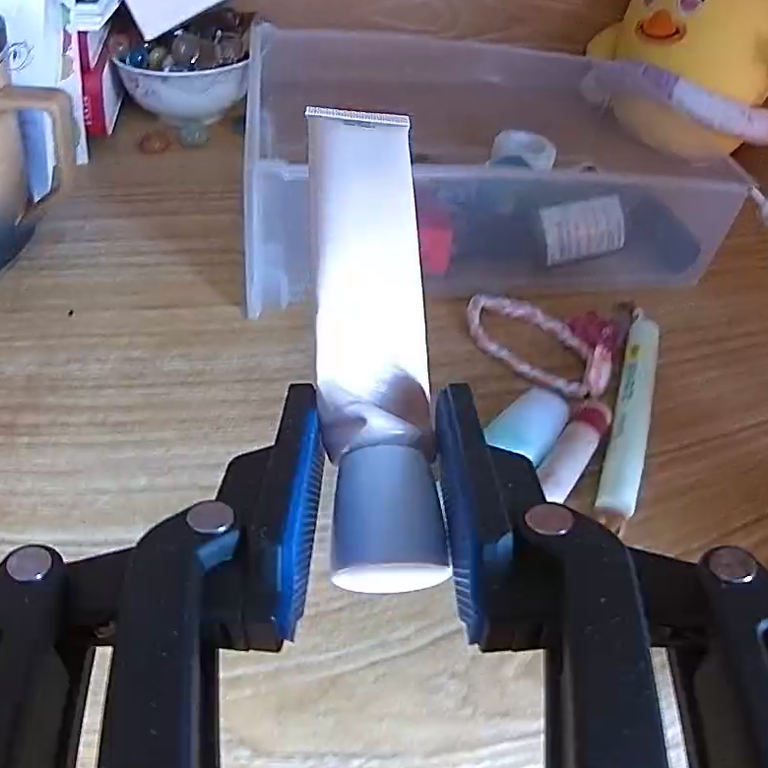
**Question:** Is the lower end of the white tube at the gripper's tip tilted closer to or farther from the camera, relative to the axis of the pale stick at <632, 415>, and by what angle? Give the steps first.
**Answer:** Ends: lower <390, 593>; upper <359, 103>
Axis, upper to lower (right, down, forward): (0.06, 0.87, -0.49)
Other ends: lower <613, 517>; upper <645, 312>
Other axis, upper to lower: (-0.40, 0.68, -0.62)
Result: 7 degrees farther from the camera.

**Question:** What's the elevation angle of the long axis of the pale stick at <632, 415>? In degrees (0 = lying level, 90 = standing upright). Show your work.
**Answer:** Ends: upper <645, 312>; lower <613, 517>
Axis, lower to upper (right, down, forward): (0.40, -0.68, 0.62)
Up: (0.12, -0.62, -0.77)
Result: 1 degree.

